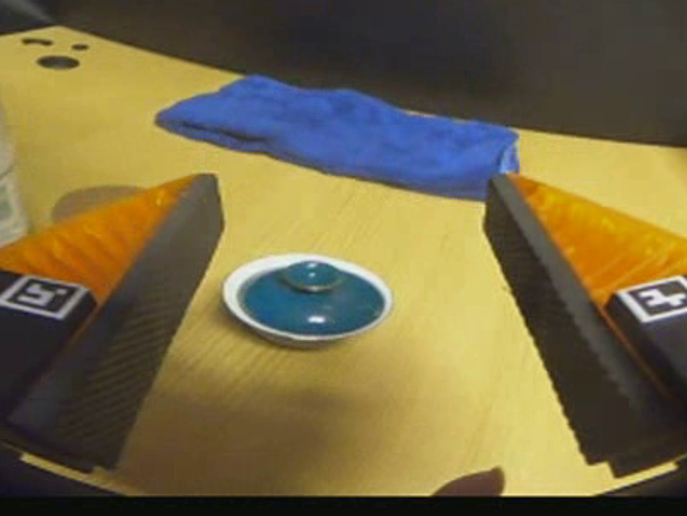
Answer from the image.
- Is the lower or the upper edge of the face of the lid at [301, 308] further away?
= the upper edge
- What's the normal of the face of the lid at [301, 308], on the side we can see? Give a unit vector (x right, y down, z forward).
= [0.03, -0.63, -0.78]
